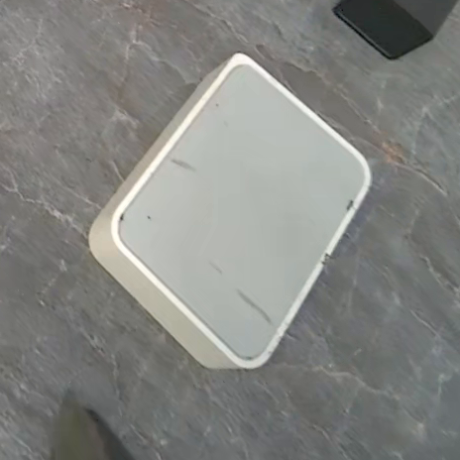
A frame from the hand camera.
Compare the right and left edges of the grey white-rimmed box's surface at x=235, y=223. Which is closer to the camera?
The left edge.
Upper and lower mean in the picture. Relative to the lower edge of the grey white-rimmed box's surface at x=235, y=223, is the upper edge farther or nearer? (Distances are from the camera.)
Farther.
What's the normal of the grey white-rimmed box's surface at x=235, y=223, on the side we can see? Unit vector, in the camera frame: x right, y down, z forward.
[0.53, -0.22, -0.82]
